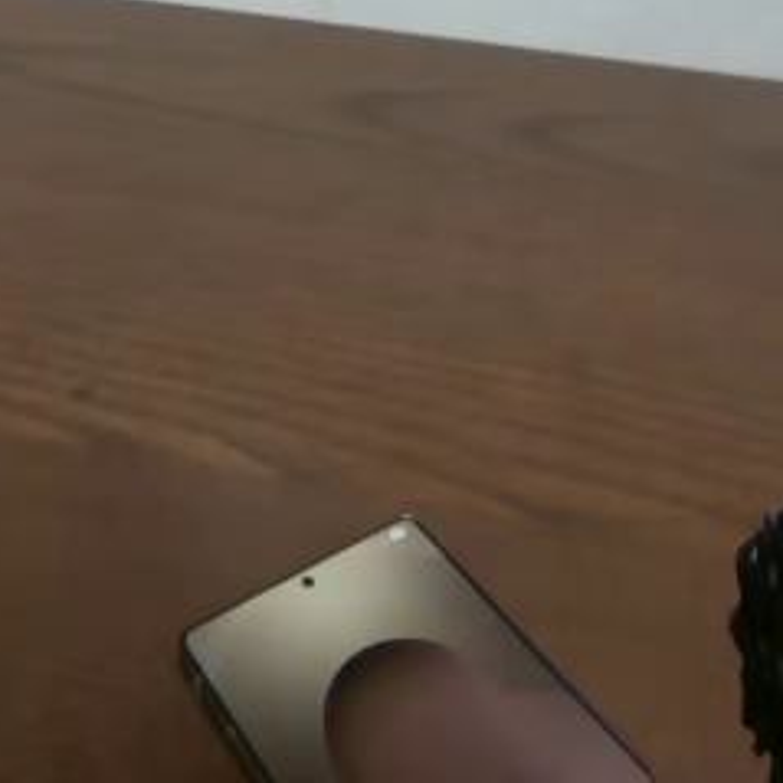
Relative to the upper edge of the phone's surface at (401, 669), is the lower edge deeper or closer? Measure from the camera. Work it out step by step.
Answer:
Normal (right, down, forward): [0.13, -0.72, -0.68]
Result: Closer
